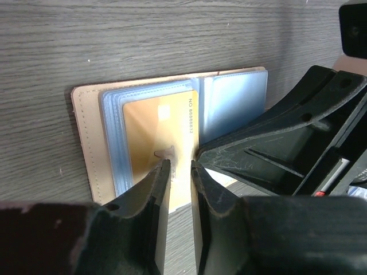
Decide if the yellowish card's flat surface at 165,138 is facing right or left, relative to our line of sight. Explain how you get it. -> Normal (right, down, forward): x=0.54, y=0.25, z=-0.80
Result: Right
